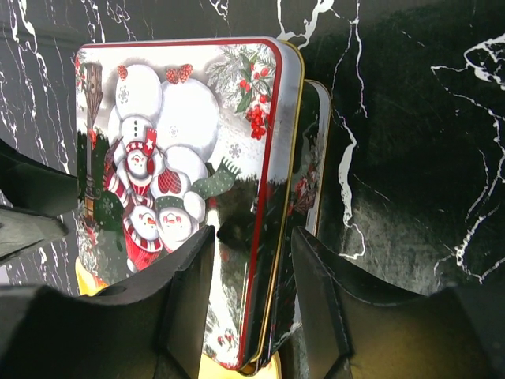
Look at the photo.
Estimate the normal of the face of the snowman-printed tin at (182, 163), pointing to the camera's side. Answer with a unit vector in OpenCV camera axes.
[-0.57, 0.13, -0.81]
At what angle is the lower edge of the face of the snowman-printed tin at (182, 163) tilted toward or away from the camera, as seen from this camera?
Away from the camera by 6°
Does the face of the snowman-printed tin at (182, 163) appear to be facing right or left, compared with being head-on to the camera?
Left
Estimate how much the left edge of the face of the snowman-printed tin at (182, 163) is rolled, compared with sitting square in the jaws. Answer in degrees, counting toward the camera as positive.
-34
